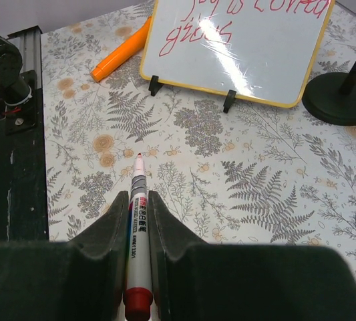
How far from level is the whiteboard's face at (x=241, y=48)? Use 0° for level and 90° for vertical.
37°
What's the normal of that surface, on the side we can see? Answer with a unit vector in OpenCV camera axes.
(-0.25, 0.05, -0.97)
